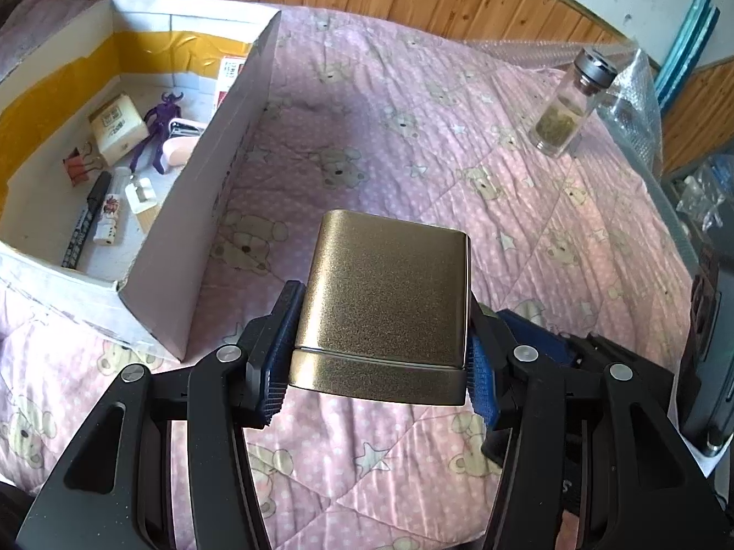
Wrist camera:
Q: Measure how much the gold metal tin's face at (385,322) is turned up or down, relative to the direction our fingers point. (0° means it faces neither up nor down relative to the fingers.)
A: Up by 43°
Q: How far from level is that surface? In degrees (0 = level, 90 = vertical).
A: 17°
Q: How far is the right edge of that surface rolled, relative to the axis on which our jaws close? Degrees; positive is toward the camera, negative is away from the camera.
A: -2
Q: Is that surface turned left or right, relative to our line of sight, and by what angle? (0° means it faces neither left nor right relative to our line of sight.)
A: Right by 5°
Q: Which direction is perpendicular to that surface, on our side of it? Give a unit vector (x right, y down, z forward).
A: x=0.04, y=-0.27, z=-0.96
